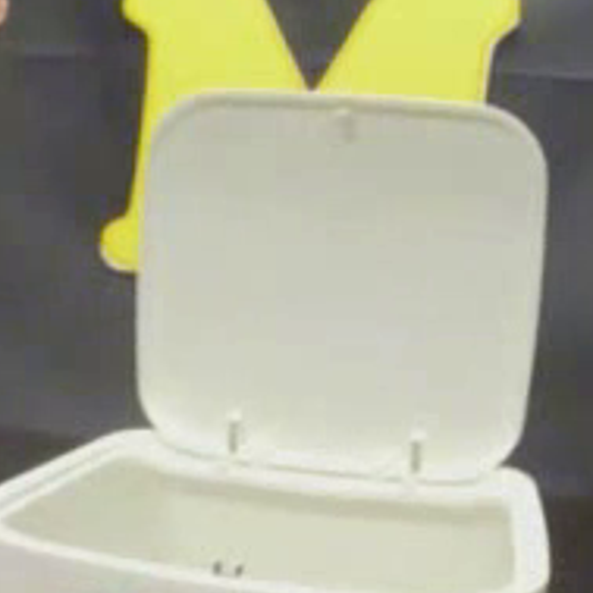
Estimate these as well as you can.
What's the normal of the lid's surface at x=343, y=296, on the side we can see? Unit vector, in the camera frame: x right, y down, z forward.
[-0.24, 0.12, -0.96]
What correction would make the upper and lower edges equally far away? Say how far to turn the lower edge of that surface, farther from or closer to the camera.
turn it 7° closer to the camera
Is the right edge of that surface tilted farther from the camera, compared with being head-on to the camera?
no
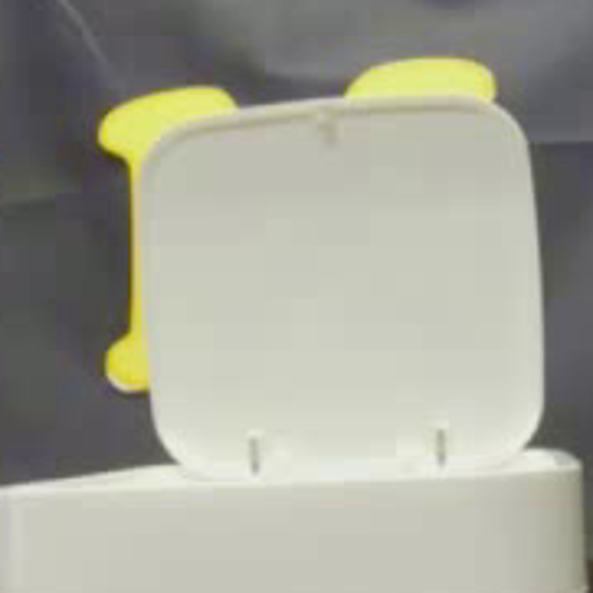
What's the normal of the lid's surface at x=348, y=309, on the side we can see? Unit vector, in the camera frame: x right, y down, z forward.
[-0.25, -0.09, -0.96]
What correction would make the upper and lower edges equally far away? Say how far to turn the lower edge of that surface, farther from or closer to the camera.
turn it 4° farther from the camera
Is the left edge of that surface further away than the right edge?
yes
